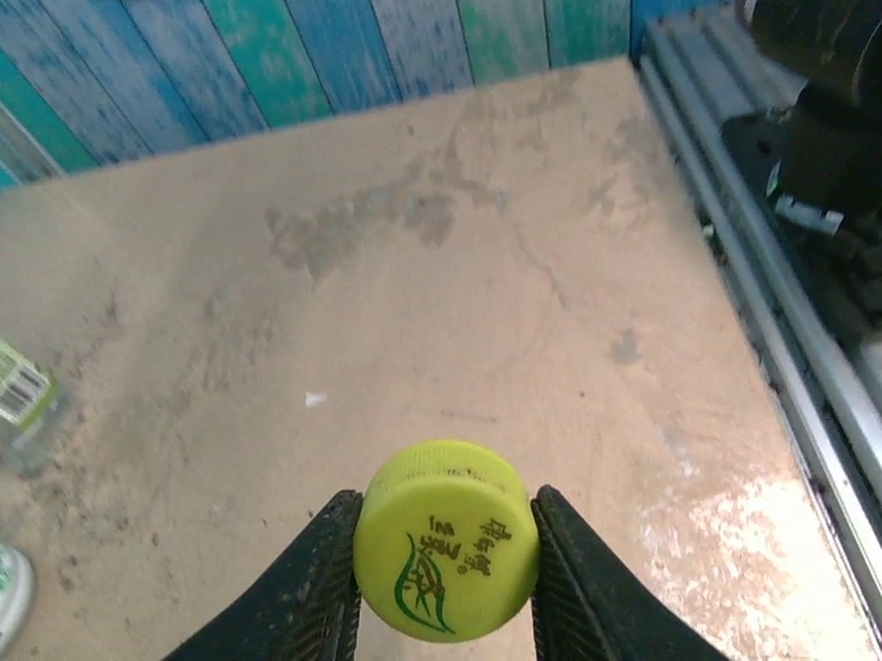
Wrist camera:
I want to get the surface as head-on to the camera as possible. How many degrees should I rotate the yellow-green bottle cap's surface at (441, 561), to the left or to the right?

turn it right by 1 deg

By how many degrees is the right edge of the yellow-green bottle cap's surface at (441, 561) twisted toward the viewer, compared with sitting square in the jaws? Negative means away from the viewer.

0

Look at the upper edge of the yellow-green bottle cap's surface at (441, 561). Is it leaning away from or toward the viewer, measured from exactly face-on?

toward

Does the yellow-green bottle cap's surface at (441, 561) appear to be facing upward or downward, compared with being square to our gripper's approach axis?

up

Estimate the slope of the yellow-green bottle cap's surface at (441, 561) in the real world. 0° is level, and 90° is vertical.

52 deg

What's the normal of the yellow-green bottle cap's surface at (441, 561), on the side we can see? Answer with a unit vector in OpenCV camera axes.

(-0.02, 0.19, -0.98)

